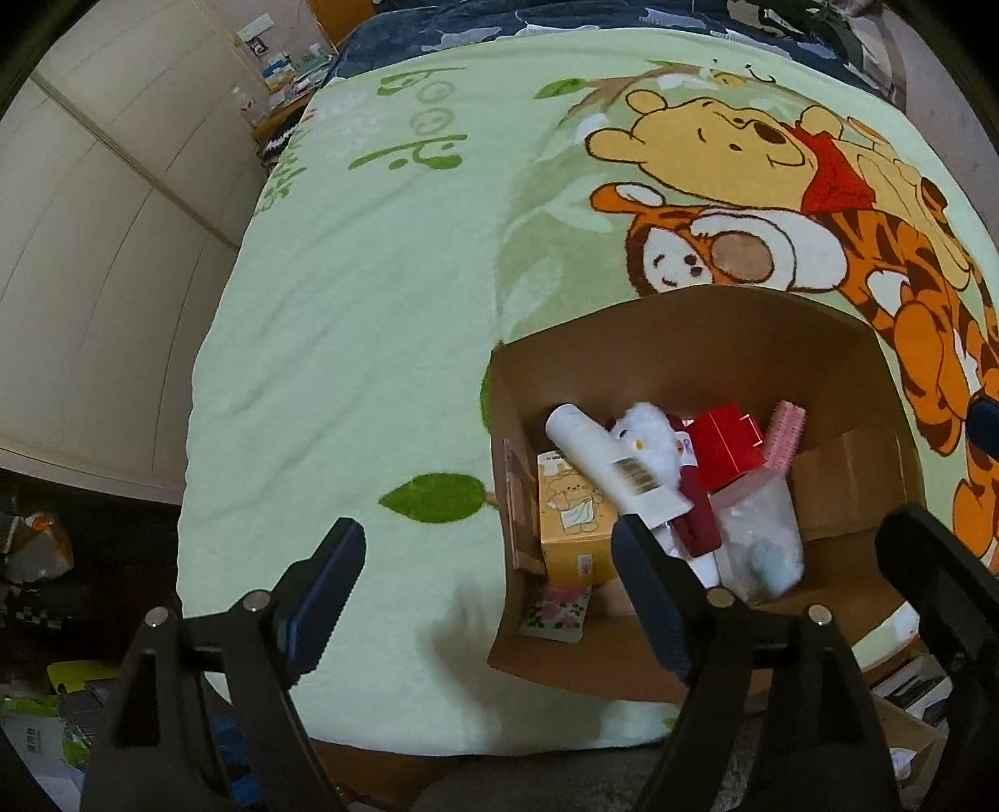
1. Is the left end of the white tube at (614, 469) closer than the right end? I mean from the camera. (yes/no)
no
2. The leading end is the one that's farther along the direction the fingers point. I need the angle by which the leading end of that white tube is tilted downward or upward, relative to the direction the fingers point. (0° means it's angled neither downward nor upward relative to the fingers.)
up by 20 deg
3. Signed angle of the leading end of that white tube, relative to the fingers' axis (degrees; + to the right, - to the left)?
-29
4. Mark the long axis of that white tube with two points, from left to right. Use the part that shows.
(552, 413) and (675, 526)
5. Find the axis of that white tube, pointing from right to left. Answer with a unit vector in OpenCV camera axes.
x=-0.48, y=-0.49, z=0.73
